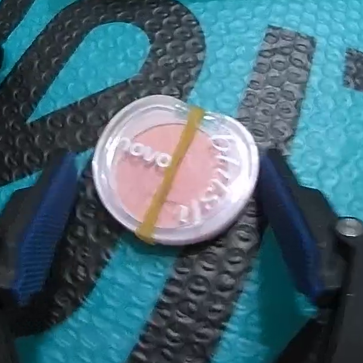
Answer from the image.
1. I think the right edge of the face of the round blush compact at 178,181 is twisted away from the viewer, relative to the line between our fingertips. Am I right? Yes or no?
no
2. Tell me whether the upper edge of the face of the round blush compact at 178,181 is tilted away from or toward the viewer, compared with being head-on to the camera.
away
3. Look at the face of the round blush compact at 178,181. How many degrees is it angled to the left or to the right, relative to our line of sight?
7° left
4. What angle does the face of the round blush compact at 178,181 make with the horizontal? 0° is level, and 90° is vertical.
10°
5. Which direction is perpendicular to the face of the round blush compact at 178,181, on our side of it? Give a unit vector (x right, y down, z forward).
[-0.12, -0.18, -0.98]
